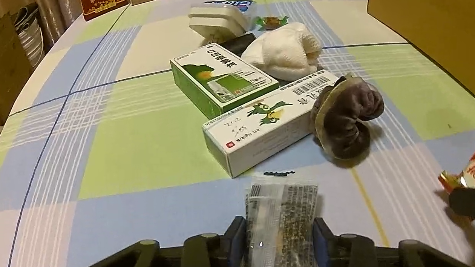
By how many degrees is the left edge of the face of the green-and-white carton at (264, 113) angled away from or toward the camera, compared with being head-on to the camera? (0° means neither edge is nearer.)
away from the camera by 5 degrees

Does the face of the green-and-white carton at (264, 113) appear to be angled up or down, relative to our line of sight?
up

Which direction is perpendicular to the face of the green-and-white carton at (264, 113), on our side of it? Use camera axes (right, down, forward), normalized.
x=-0.12, y=-0.73, z=-0.67

